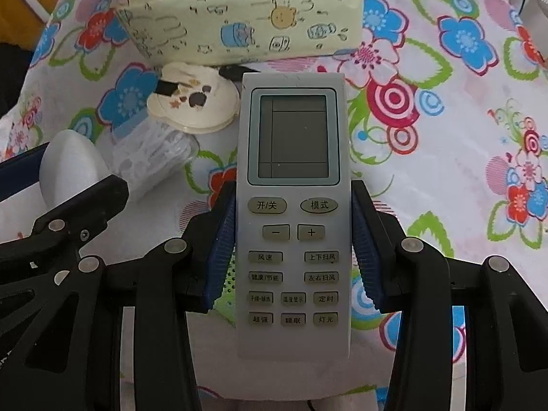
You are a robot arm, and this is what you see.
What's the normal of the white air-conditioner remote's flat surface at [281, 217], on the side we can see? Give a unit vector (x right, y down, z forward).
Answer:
x=-0.08, y=-0.05, z=-1.00
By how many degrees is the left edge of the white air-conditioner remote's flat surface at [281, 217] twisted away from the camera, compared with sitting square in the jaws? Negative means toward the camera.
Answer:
1
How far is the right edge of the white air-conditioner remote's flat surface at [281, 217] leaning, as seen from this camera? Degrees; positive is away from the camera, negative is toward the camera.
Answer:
-3
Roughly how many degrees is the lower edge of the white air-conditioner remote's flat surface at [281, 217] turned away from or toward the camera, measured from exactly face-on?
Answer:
0°.
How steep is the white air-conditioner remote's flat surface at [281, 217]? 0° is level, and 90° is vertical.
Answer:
4°.
